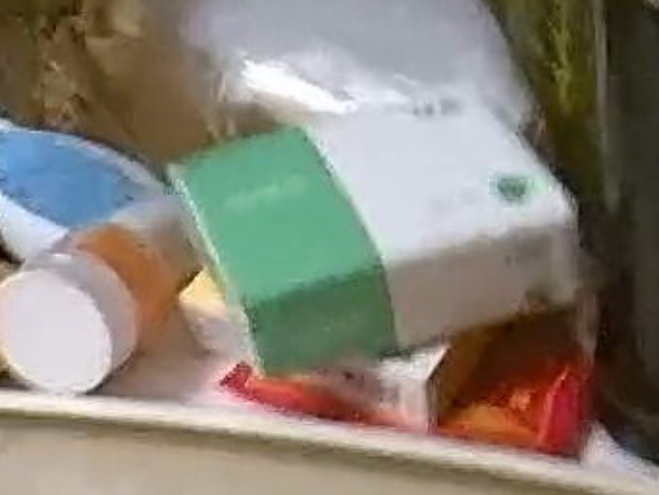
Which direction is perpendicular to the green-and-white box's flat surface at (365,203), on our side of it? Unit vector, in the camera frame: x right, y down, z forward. (-0.14, -0.71, -0.69)
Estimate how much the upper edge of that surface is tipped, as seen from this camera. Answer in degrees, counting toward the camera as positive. -48
